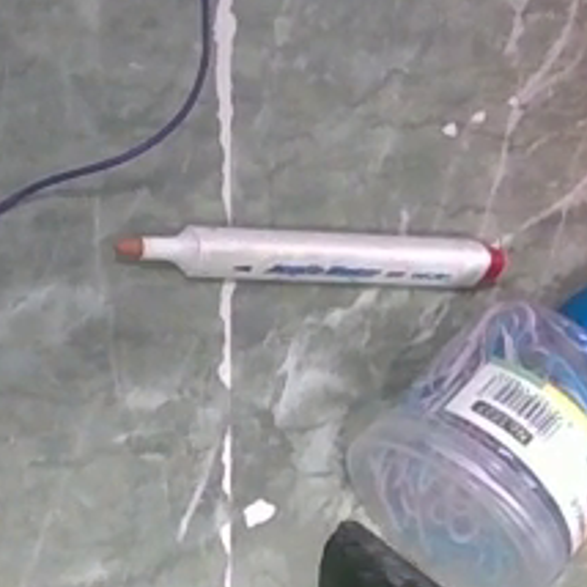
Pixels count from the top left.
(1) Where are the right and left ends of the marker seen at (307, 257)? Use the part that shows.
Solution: (505, 266) and (116, 248)
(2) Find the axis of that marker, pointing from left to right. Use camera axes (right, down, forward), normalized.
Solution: (0.89, 0.03, 0.45)
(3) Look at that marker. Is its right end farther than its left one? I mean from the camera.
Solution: Yes.
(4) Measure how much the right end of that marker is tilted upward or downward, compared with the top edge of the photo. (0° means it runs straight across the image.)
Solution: Down by 3 deg.
